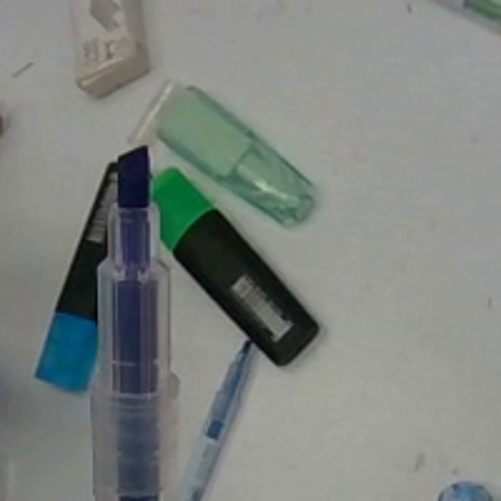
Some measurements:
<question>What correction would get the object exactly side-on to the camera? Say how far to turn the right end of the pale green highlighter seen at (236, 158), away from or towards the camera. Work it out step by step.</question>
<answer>Ends: right (308, 215); left (161, 101)
Axis, left to right (right, down, forward): [0.69, 0.54, -0.48]
Result: Turn it 32 degrees away from the camera.</answer>
